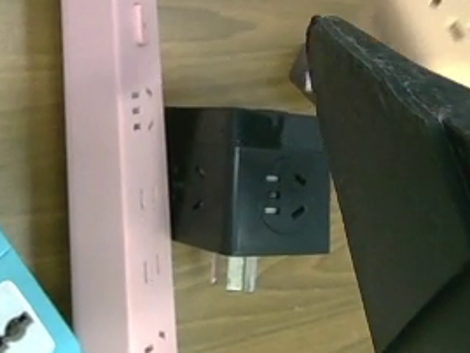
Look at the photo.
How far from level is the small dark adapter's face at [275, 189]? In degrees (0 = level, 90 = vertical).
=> 2°
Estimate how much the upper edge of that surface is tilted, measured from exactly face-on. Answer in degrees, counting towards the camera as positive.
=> 8
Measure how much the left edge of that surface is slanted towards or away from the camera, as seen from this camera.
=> towards the camera by 43°
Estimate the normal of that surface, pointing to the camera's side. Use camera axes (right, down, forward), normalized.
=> (0.64, 0.09, -0.77)
